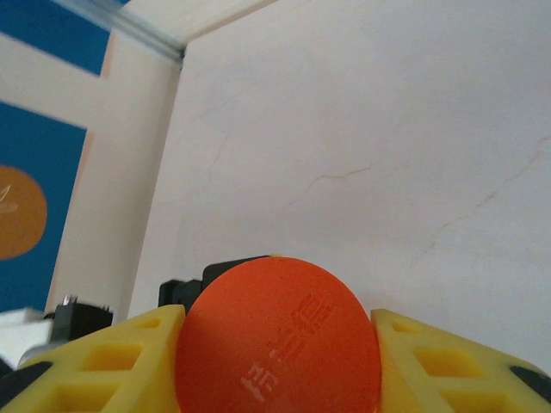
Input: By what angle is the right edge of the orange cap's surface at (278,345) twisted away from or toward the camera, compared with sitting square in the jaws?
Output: 1 deg toward the camera
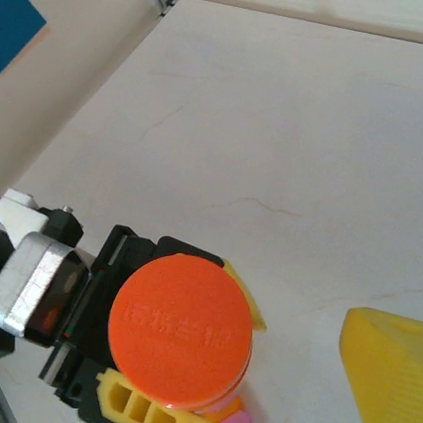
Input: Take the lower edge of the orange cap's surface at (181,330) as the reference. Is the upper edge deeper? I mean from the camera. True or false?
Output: true
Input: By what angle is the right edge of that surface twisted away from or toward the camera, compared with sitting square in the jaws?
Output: 8 deg toward the camera
